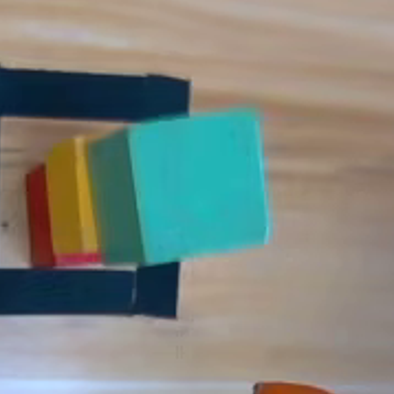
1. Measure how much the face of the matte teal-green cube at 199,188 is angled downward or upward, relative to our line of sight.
6 deg upward
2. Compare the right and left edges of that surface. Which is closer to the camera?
the left edge
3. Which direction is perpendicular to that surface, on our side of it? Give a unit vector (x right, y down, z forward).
(0.41, -0.09, -0.91)
